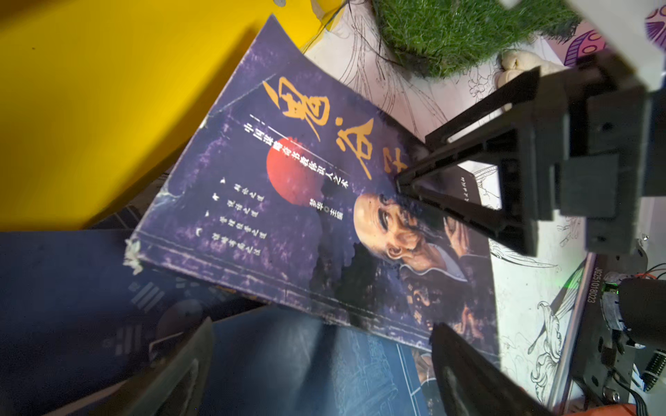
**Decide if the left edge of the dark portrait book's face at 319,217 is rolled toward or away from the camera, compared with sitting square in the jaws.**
toward the camera

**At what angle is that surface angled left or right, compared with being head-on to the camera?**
right by 28°

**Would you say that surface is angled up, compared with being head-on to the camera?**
yes

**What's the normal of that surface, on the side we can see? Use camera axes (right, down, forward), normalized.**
(0.50, -0.29, -0.82)

